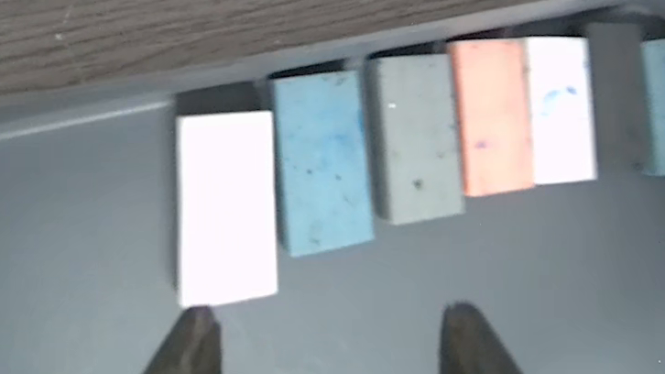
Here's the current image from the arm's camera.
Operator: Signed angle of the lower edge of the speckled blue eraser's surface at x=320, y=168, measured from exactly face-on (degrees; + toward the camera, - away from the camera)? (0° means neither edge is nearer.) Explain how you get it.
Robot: Normal (right, down, forward): x=0.39, y=0.15, z=-0.91
Result: -8
